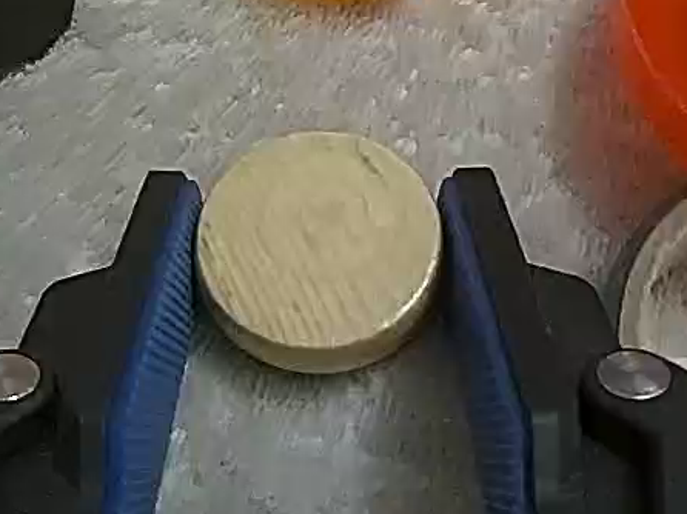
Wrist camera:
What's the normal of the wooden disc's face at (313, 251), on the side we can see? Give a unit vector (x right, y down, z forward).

(-0.02, -0.33, -0.95)

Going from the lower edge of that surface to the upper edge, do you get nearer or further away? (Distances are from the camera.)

further away

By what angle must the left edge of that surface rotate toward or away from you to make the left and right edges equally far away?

turn it 3° toward me

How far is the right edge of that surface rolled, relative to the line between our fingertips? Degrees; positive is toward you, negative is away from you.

3

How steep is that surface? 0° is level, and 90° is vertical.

4°

